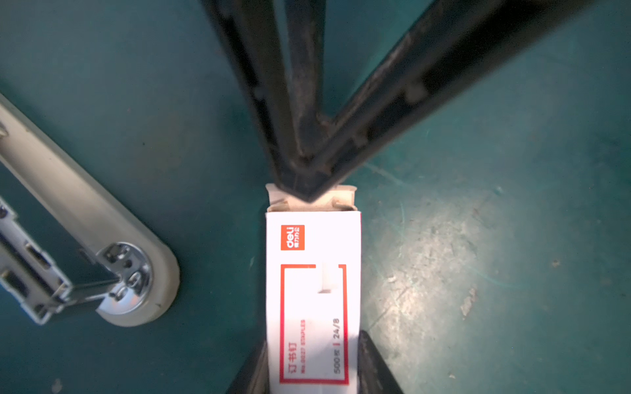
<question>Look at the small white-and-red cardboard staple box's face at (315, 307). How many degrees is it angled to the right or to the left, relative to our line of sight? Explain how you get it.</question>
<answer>Normal (right, down, forward): x=-0.01, y=-0.15, z=-0.99
Result: 1 degree to the left</answer>
